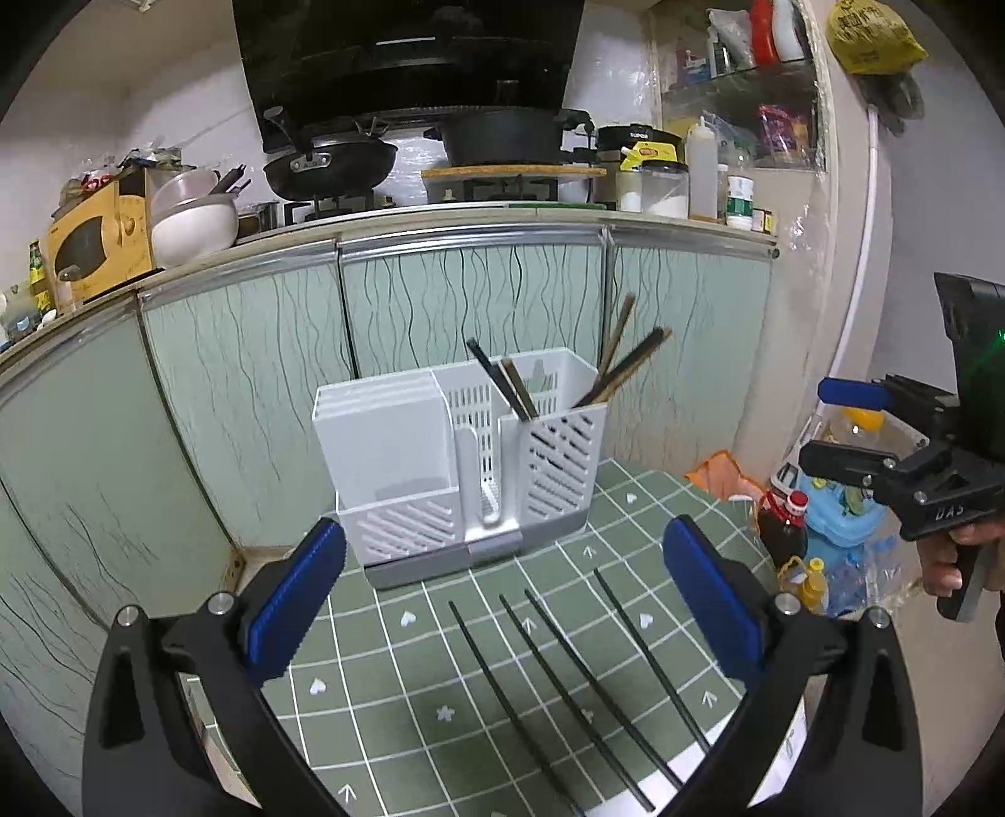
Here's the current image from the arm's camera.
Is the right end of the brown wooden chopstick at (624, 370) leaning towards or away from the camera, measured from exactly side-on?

towards

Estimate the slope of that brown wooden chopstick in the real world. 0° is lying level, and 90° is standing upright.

54°

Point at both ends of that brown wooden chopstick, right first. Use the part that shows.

(668, 327) and (579, 412)

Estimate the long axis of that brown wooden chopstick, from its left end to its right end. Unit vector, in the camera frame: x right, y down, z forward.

x=0.53, y=-0.60, z=-0.60

